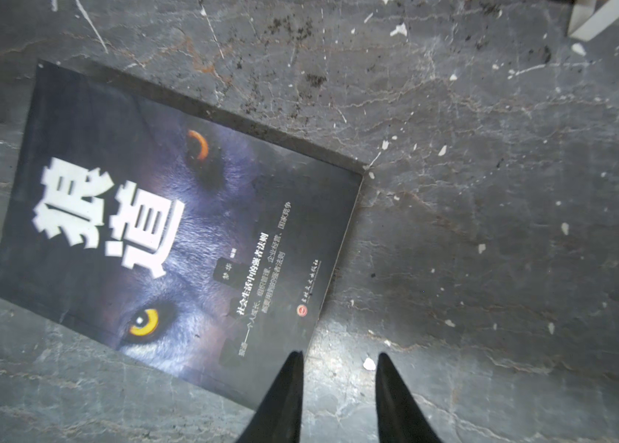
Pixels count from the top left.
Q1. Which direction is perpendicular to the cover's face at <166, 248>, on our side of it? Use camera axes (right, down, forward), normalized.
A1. x=-0.19, y=-0.01, z=-0.98

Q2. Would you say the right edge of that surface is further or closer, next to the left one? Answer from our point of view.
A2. closer

